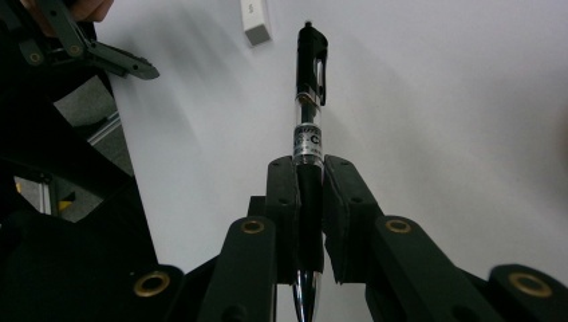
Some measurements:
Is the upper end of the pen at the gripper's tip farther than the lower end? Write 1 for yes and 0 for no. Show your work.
Ends: upper (310, 22); lower (308, 321)
Axis, lower to upper (right, down, forward): x=0.05, y=-0.89, z=0.46
Result: 1

